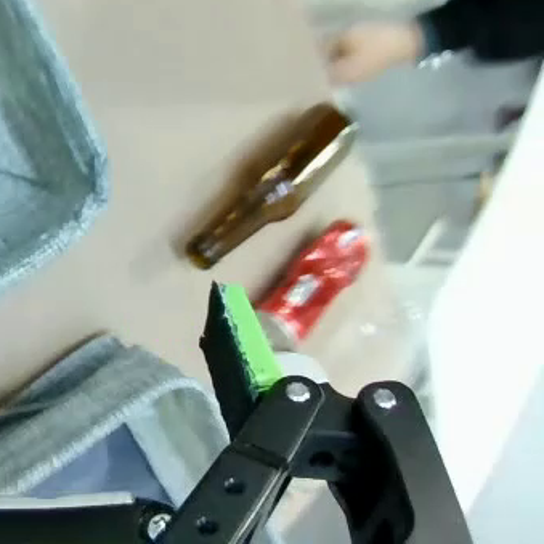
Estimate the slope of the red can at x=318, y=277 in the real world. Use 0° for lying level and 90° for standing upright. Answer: 5 degrees.
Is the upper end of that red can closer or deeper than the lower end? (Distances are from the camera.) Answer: Deeper.
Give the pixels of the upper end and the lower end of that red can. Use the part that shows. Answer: x=360, y=227 and x=275, y=325
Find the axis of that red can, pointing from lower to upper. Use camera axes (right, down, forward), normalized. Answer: (0.62, -0.63, 0.47)
